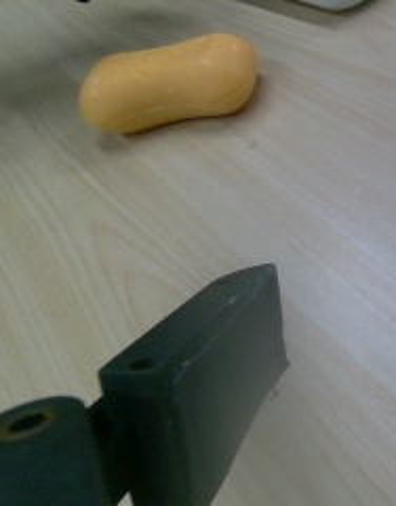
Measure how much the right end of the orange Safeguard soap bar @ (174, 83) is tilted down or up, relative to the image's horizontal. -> Up by 12°
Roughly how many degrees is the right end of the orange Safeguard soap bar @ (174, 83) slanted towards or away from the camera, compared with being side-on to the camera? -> Towards by 26°
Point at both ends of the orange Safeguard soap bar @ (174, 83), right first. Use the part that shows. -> (260, 65) and (76, 104)
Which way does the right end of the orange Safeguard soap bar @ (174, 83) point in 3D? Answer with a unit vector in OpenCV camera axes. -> [0.86, -0.20, -0.48]
